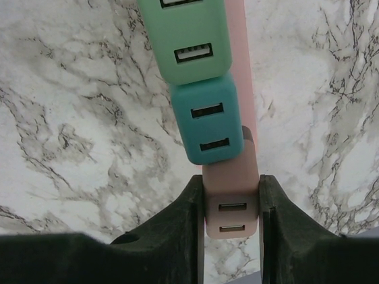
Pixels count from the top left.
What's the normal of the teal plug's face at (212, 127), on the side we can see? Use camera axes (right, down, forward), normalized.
(0.04, 0.65, -0.76)
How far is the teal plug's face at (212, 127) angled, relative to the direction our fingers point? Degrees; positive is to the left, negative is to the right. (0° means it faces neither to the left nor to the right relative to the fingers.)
-10
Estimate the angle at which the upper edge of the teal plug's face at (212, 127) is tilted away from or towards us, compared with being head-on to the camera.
towards by 38°
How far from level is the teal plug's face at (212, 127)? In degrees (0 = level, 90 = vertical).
4°
